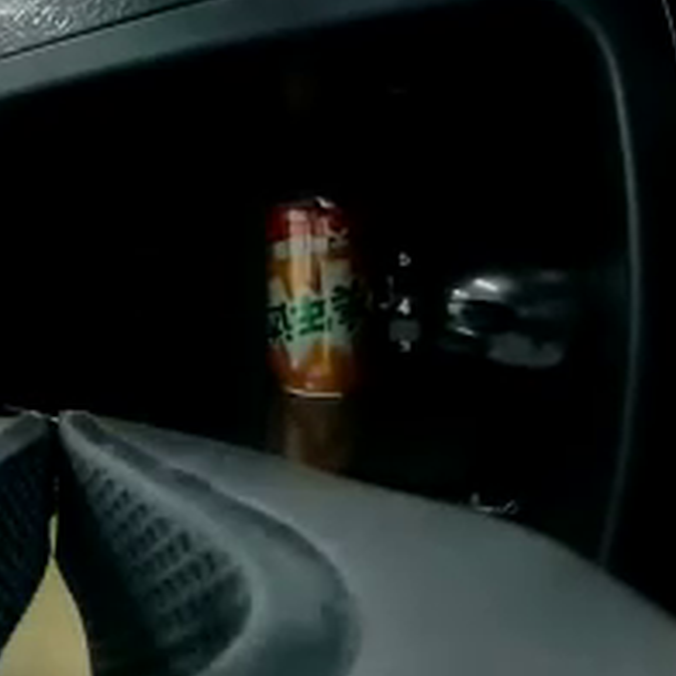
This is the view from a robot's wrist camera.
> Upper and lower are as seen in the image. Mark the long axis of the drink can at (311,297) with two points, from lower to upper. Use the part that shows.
(313,395) and (305,203)
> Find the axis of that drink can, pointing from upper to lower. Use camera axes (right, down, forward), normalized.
(0.02, 0.98, 0.19)
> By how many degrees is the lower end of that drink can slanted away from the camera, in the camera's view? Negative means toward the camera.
7
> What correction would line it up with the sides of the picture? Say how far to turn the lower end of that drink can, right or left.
turn it left by 2°
